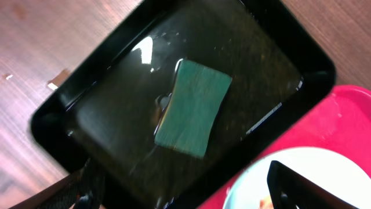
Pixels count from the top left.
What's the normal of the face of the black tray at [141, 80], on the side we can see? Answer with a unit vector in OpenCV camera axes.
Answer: (-0.01, 0.09, -1.00)
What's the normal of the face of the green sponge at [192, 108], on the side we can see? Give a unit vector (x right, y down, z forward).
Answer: (-0.08, 0.11, -0.99)
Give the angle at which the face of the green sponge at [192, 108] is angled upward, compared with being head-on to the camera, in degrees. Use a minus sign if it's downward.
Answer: -8
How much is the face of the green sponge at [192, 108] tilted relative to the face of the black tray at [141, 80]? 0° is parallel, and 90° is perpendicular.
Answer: 4°
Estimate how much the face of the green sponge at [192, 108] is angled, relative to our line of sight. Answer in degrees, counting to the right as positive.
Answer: -2
